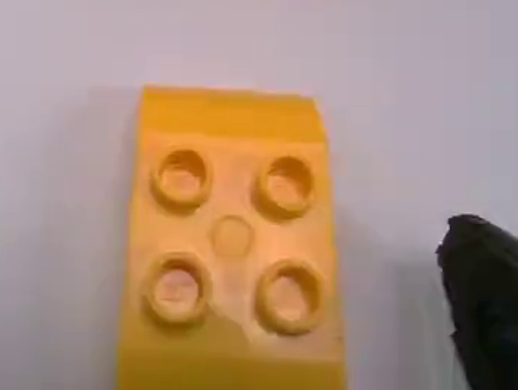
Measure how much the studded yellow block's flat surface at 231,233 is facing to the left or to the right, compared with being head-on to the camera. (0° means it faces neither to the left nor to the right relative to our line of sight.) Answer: to the right by 7°
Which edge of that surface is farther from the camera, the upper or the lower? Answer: the upper edge
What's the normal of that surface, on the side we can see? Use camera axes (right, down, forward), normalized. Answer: [0.16, -0.25, -0.96]
